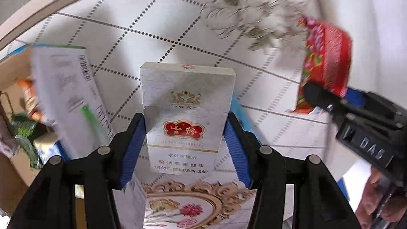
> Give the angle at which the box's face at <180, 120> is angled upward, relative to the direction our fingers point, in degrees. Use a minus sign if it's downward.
-7
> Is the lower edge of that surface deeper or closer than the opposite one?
deeper
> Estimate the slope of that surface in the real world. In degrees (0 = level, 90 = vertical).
19°
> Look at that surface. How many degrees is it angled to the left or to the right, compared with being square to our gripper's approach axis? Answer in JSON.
{"direction": "left", "degrees": 6}
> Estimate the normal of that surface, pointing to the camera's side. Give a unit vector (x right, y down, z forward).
x=0.01, y=0.60, z=-0.80
